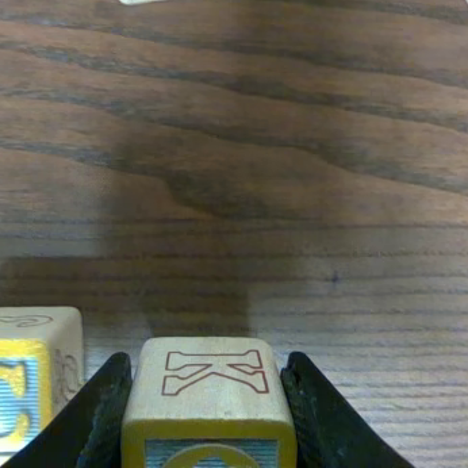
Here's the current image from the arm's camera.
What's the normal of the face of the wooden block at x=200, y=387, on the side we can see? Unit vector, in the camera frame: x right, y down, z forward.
[0.00, -0.97, -0.26]
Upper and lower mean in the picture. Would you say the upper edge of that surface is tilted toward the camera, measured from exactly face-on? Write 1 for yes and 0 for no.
0
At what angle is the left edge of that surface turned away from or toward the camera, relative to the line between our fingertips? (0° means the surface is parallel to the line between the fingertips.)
2 degrees away
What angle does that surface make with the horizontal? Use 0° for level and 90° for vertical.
79 degrees
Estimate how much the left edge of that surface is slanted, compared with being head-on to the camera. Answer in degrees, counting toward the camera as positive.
-2
